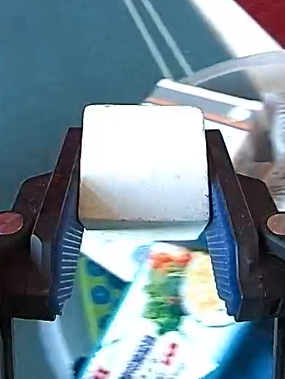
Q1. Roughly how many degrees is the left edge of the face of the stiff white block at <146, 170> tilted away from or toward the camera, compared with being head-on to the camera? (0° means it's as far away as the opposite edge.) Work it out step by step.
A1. Normal (right, down, forward): [-0.04, -0.28, -0.96]
Result: Away by 2°.

